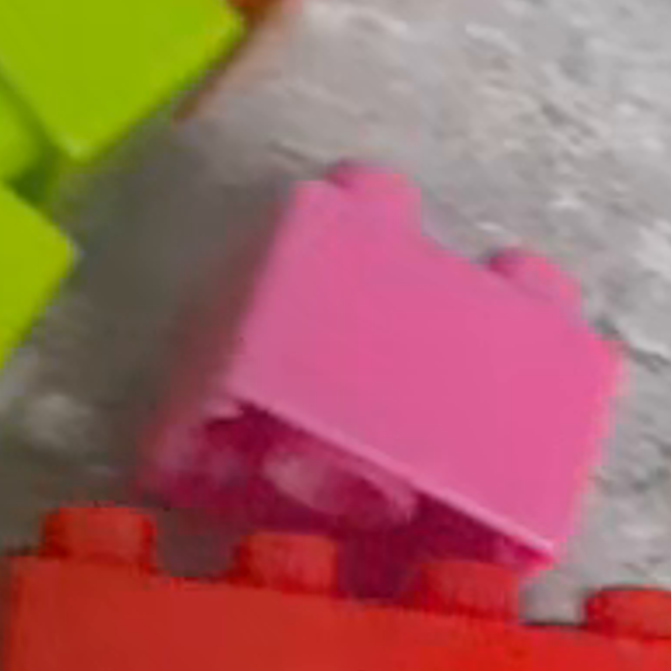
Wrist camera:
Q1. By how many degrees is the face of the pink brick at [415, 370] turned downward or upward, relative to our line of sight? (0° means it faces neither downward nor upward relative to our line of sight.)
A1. 16 degrees upward

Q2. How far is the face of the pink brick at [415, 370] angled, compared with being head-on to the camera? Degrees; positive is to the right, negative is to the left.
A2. 23

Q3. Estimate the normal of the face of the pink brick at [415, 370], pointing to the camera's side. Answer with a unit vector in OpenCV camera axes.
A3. [0.35, -0.26, -0.90]

